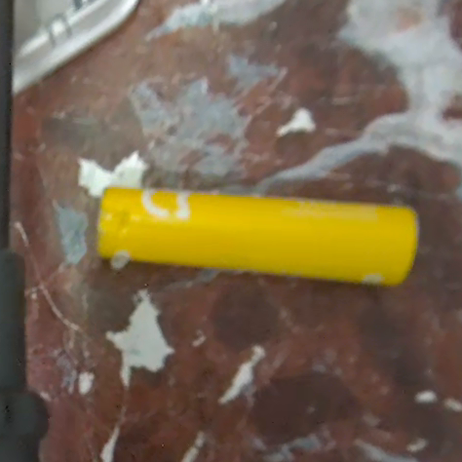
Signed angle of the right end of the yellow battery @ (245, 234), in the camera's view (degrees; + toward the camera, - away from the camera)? -8
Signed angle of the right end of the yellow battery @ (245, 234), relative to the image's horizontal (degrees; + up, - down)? -4
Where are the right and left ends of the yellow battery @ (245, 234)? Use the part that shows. (416, 247) and (99, 223)
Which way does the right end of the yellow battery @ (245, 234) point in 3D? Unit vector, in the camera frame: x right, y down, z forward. x=0.99, y=0.10, z=0.11
